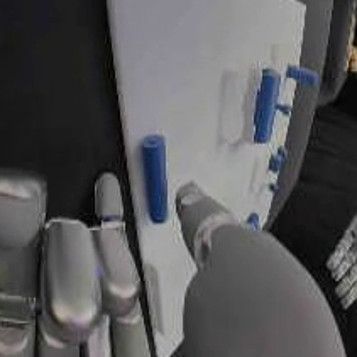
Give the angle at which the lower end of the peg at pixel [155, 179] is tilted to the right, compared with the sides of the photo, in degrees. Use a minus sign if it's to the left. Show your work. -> Ends: lower [157, 223]; upper [151, 135]
Result: 4
